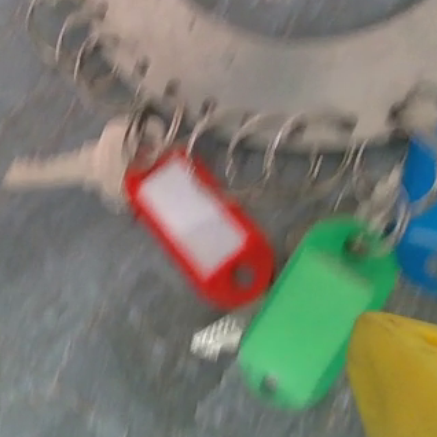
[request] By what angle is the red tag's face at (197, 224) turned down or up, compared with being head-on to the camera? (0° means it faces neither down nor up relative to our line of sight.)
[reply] Up by 3°
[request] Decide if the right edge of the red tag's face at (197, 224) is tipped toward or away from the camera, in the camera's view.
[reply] Toward
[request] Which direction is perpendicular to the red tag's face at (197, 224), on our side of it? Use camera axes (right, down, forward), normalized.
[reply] [-0.16, -0.06, -0.98]
